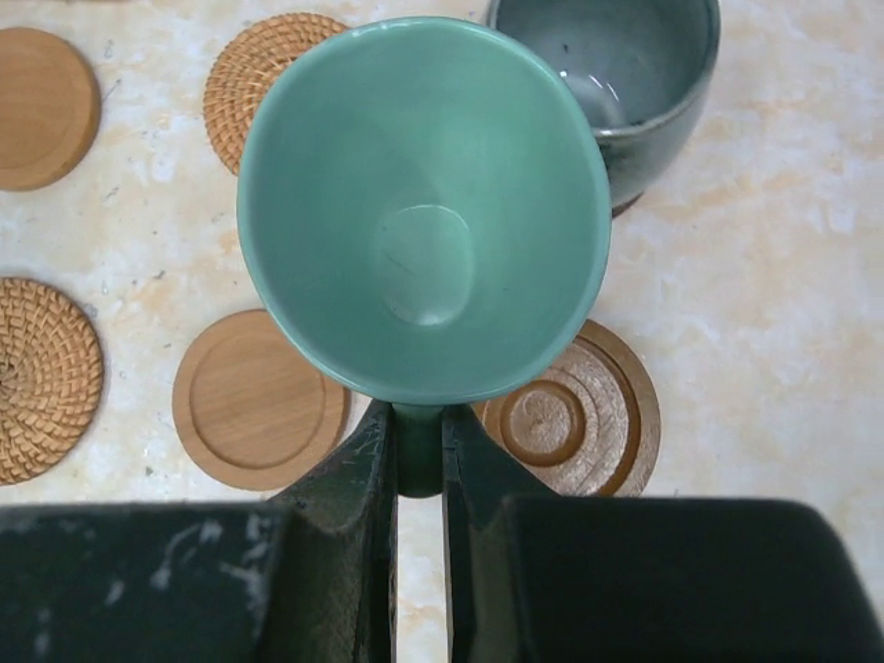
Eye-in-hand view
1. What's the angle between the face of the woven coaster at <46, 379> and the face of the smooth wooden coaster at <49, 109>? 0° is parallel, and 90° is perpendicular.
2°
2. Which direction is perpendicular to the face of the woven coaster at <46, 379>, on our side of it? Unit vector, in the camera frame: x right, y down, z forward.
x=-0.06, y=-0.08, z=-0.99
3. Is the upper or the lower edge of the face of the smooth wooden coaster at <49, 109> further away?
Upper
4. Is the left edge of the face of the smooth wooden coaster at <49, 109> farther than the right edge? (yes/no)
Yes
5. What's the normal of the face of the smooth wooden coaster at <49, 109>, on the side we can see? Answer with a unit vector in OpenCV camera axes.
x=-0.09, y=-0.09, z=-0.99
